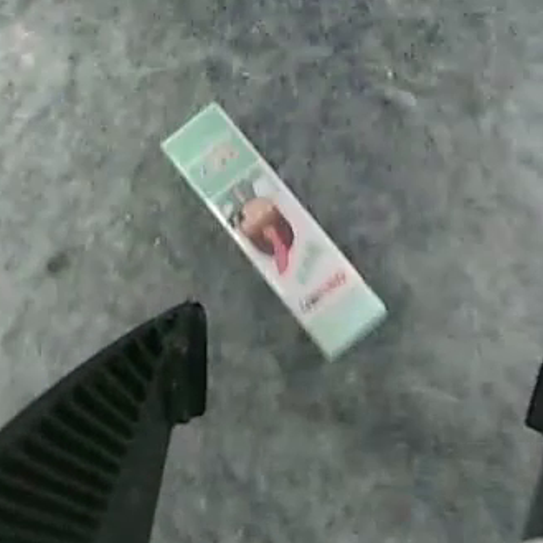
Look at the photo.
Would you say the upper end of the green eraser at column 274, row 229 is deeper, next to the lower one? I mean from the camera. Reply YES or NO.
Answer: YES
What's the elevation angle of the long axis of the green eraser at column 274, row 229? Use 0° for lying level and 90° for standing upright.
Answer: 7 degrees
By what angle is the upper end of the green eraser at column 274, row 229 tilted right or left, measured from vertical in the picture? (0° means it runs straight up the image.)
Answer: 37 degrees left
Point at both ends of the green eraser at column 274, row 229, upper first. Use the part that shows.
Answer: column 190, row 119 and column 358, row 340
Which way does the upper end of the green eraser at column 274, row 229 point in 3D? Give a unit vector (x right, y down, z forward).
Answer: x=-0.57, y=-0.77, z=0.30
